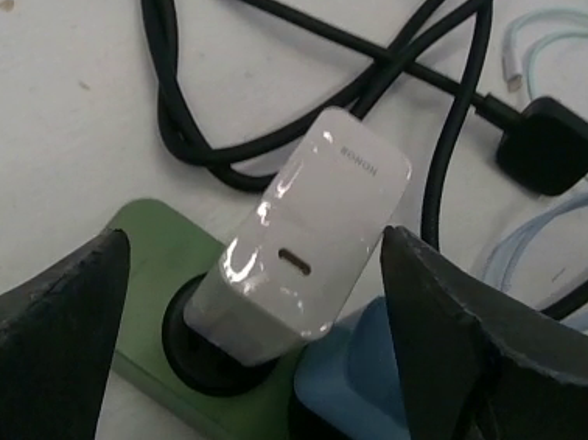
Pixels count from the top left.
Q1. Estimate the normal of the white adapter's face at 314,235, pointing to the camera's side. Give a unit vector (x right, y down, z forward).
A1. x=0.25, y=-0.27, z=-0.93

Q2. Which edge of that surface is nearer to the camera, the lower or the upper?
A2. Lower.

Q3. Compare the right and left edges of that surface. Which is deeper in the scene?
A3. Right.

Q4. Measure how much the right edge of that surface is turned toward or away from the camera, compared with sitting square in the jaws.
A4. 13° away.

